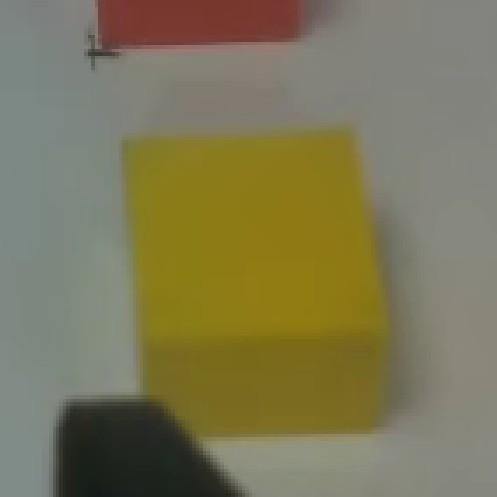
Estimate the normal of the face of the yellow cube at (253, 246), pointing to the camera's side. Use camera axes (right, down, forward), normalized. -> [0.04, -0.51, -0.86]
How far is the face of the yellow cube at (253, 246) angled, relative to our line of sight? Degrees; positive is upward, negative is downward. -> 31
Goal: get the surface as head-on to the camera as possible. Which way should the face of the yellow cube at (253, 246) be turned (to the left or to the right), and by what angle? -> Turn it left by 2 degrees.
